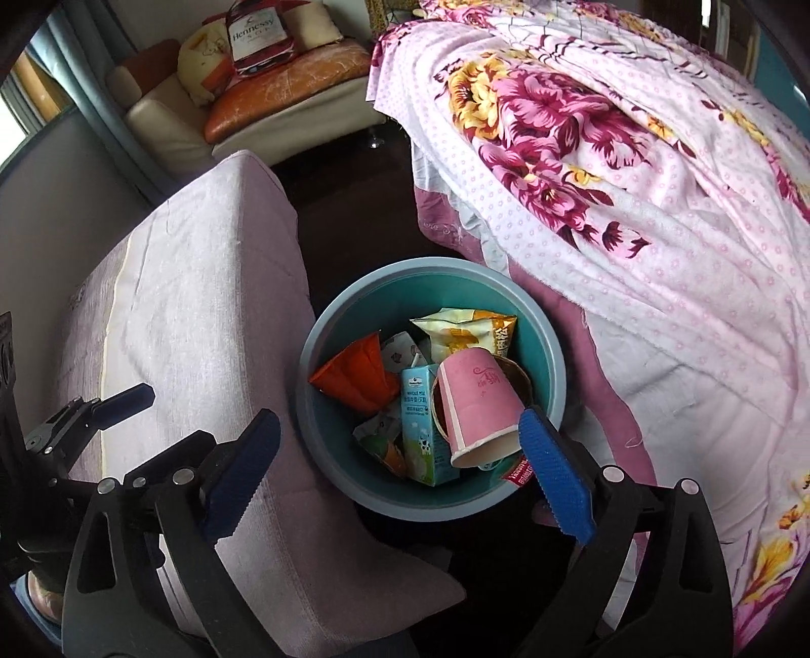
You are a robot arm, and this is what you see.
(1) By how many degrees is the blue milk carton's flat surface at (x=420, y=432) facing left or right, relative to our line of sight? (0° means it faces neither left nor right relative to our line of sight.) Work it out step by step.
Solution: Normal (right, down, forward): (-0.77, -0.06, -0.63)
Result: left by 49 deg
